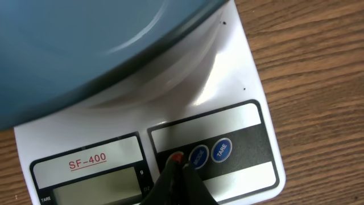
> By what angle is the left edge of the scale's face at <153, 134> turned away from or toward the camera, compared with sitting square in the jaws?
Toward by 1°.
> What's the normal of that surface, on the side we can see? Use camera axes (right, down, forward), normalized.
[0.01, 0.01, -1.00]
